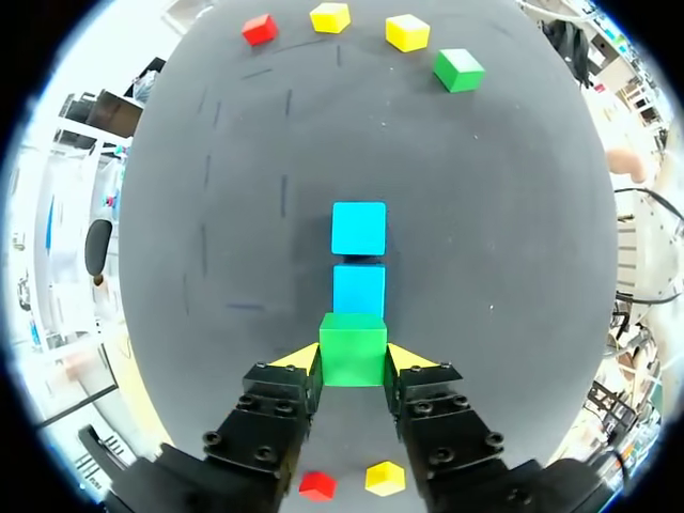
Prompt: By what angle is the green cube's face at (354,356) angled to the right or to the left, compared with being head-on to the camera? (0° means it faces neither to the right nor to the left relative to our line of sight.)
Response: 0°

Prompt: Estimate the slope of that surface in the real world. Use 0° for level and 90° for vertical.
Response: 7°

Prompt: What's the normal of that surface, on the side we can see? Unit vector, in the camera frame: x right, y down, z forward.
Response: (-0.06, -0.04, -1.00)

